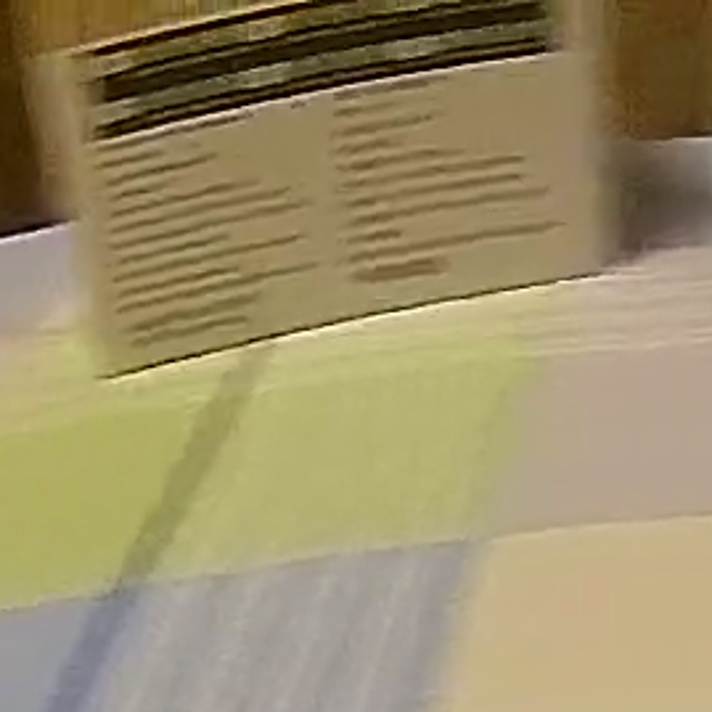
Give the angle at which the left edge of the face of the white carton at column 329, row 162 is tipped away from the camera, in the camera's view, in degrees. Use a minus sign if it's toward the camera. -6
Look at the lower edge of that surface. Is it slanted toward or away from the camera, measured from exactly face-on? away from the camera
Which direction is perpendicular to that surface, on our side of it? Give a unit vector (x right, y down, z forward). [0.11, 0.34, -0.93]
